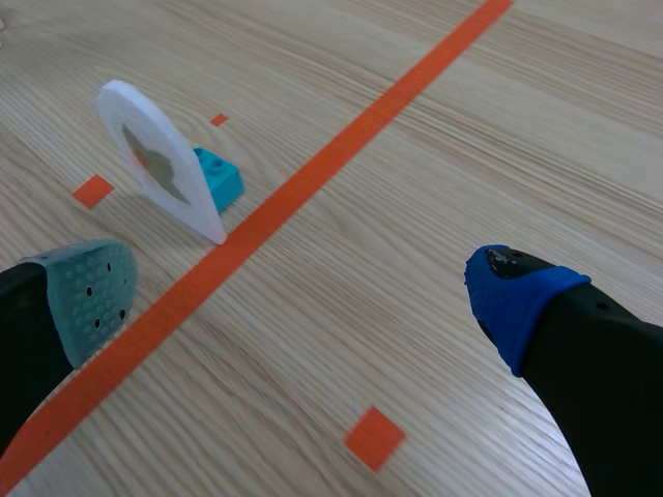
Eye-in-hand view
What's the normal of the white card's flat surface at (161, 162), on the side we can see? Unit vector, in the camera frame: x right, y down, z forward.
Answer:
[-0.55, 0.70, -0.45]
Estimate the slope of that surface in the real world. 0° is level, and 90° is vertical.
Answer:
85°
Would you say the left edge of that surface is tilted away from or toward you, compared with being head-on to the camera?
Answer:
away
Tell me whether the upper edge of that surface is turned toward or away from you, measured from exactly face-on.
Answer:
toward
